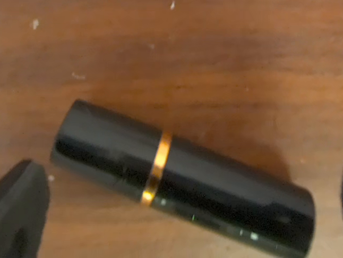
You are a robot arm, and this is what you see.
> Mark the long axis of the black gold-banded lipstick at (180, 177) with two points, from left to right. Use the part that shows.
(61, 125) and (313, 234)
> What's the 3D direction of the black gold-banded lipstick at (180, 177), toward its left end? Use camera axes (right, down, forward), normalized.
(-0.93, -0.35, -0.09)
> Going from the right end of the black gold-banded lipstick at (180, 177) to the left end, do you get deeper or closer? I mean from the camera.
closer
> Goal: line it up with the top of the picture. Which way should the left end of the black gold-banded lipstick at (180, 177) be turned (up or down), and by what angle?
turn it 23° down
